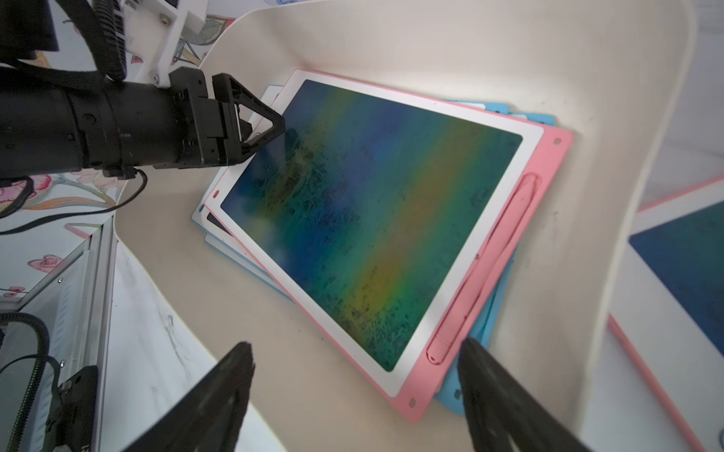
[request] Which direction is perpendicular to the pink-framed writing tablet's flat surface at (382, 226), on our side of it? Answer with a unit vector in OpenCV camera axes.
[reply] (-0.42, -0.28, -0.86)
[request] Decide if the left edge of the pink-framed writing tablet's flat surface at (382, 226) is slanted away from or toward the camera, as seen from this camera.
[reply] away
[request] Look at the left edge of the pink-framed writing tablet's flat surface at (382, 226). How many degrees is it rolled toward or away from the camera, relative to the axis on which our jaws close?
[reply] away by 27°
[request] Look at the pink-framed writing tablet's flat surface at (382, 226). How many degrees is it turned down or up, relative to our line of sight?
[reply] up by 17°
